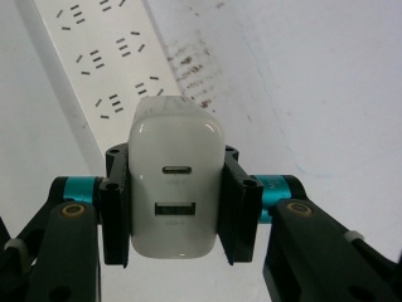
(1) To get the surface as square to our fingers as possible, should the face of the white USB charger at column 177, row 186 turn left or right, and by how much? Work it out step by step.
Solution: Normal (right, down, forward): x=0.20, y=0.28, z=-0.94
Fingers: x=-0.21, y=-0.31, z=0.93
Result: turn it right by 1 degree
